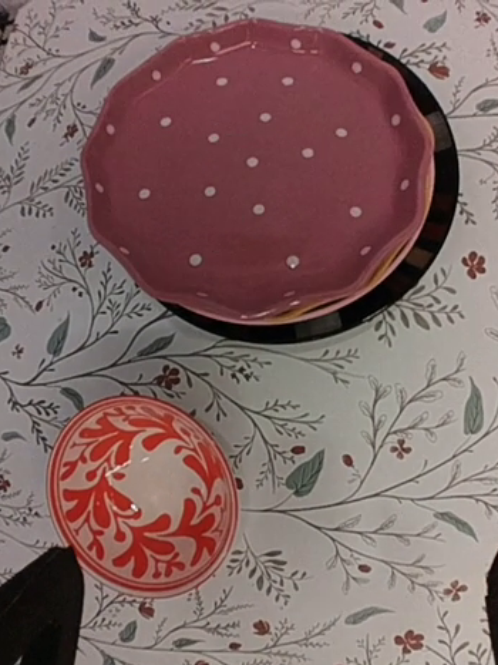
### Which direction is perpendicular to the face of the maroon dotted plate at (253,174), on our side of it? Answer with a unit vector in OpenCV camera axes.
[-0.08, -0.17, -0.98]

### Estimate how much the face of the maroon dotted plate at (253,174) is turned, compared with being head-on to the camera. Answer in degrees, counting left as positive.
5

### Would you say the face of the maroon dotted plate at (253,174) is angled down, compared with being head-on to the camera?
No

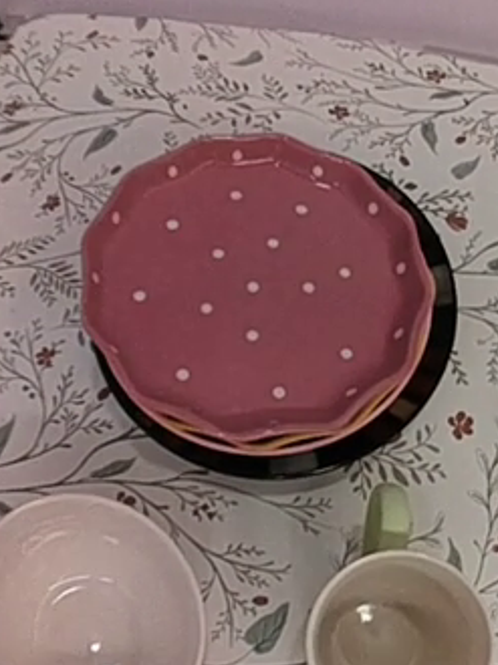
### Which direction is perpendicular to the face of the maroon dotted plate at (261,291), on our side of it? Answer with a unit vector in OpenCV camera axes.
[0.08, -0.45, -0.89]

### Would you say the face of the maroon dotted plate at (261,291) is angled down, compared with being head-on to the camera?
No

